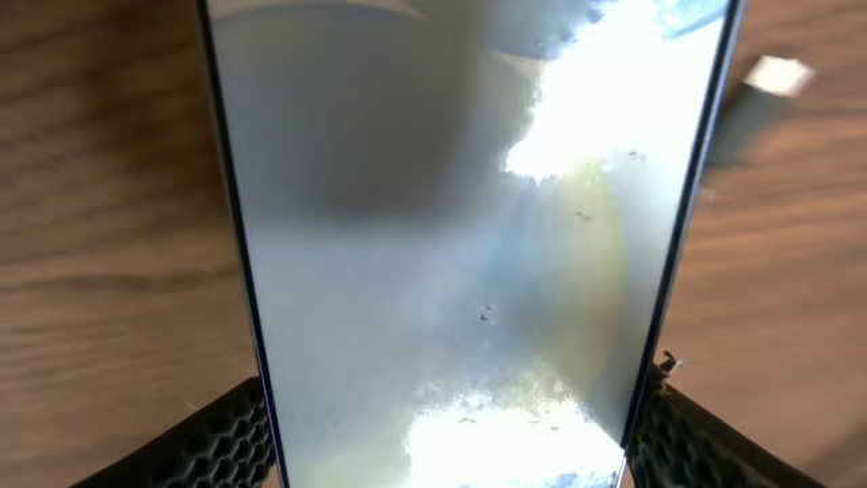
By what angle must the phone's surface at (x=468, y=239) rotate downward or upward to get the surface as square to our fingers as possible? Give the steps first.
Normal (right, down, forward): x=0.02, y=0.40, z=-0.92
Fingers: x=0.01, y=-0.44, z=0.90
Result: Turn it down by 3 degrees

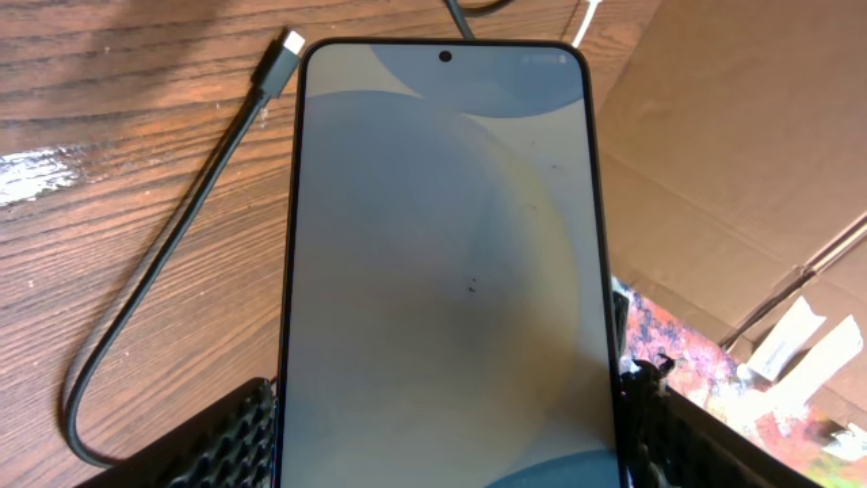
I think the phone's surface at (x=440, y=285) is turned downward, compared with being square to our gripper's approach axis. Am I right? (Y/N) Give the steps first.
Normal (right, down, forward): x=0.03, y=-0.15, z=-0.99
Fingers: x=0.01, y=-0.44, z=0.90
Result: N

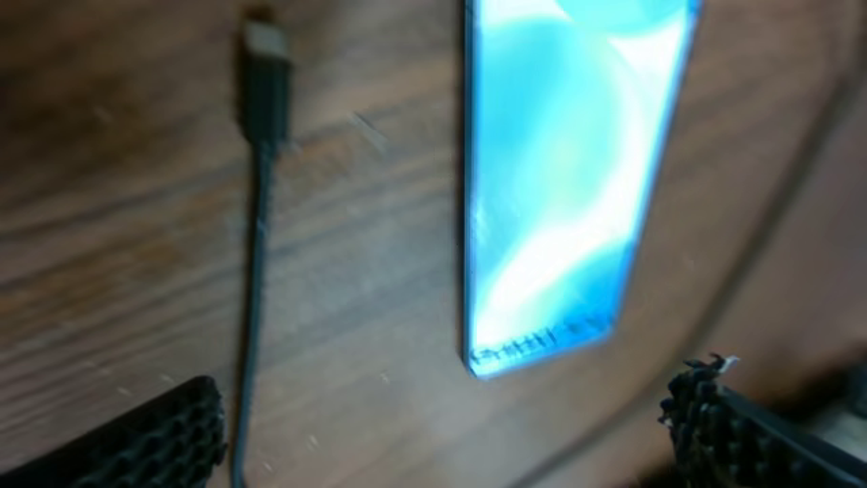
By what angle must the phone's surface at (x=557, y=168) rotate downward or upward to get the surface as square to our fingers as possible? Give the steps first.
Normal (right, down, forward): x=0.32, y=0.52, z=-0.79
Fingers: x=0.01, y=-0.44, z=0.90
Result: Turn it up by 7 degrees

